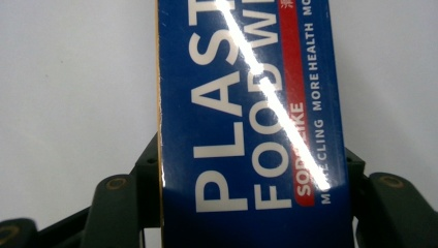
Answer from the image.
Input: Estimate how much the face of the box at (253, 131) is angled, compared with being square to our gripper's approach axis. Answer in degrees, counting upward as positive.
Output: 25
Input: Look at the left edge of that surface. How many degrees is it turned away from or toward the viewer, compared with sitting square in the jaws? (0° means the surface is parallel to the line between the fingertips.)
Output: away by 1 degree
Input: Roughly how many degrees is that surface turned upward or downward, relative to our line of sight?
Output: up by 5 degrees
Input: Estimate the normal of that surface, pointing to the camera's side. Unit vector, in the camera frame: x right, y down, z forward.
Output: x=-0.01, y=-0.11, z=-0.99
